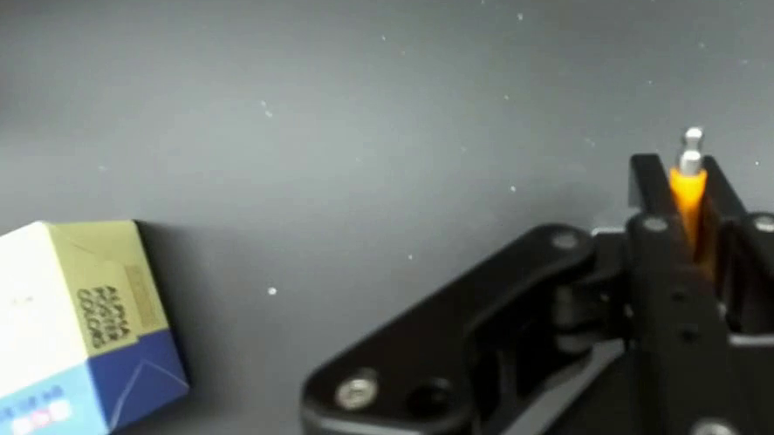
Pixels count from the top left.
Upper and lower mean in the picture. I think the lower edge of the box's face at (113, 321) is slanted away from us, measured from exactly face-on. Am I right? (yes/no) No.
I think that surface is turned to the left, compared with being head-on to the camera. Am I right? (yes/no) No.
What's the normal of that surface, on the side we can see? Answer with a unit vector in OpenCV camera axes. x=0.88, y=-0.38, z=-0.28
